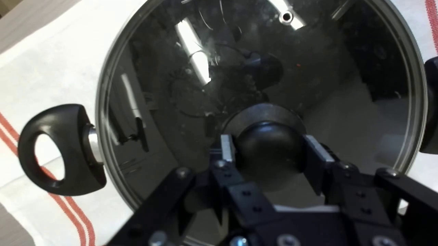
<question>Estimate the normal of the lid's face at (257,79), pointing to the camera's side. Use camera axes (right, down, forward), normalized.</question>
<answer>(-0.02, 0.26, -0.96)</answer>
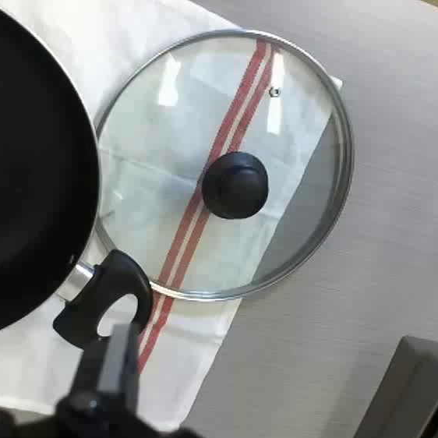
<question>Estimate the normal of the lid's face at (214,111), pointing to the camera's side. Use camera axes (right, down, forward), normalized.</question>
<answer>(0.26, 0.31, -0.92)</answer>
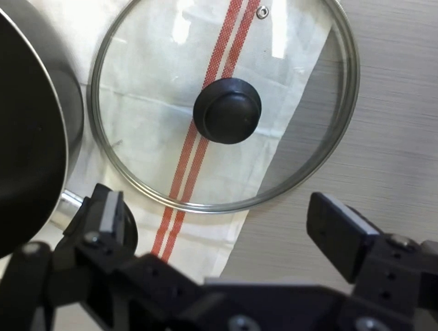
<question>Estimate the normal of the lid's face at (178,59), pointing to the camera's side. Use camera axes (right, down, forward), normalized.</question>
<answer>(0.15, 0.43, -0.89)</answer>
